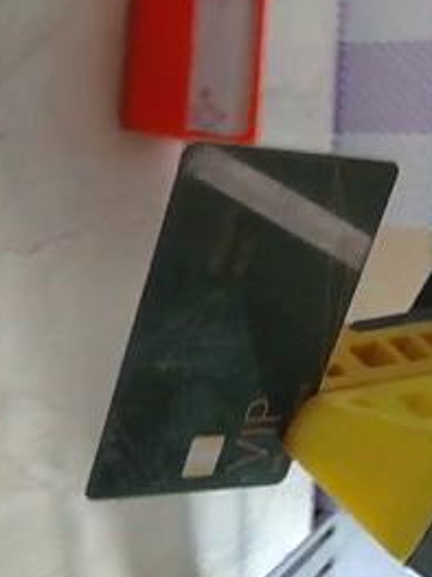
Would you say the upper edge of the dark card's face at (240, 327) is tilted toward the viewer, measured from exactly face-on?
Yes
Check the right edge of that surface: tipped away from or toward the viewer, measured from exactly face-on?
Away
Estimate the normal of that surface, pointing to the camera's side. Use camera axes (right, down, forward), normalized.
[0.45, 0.52, -0.73]
